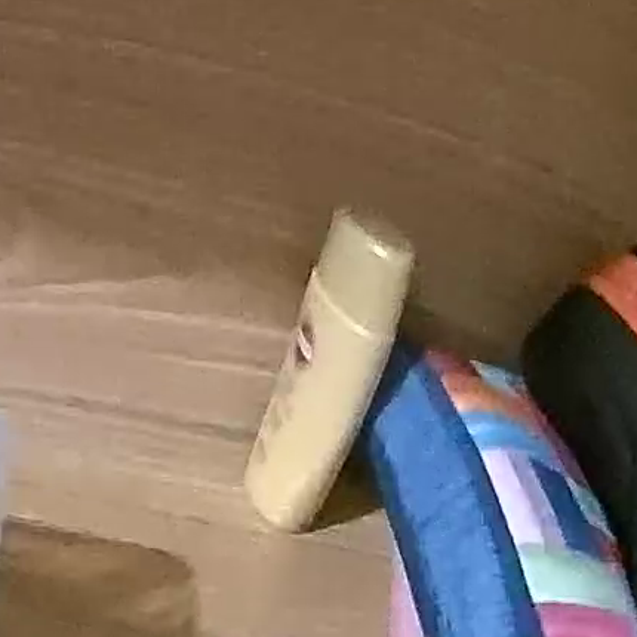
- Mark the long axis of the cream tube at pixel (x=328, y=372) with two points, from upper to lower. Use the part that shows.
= (x=372, y=218) and (x=272, y=523)
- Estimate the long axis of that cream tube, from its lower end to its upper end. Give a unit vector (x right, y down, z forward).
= x=0.30, y=-0.88, z=-0.38
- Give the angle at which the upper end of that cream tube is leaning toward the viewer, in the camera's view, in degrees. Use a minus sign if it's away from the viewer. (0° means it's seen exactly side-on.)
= 26
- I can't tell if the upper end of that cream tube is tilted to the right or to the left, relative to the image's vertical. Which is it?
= to the right
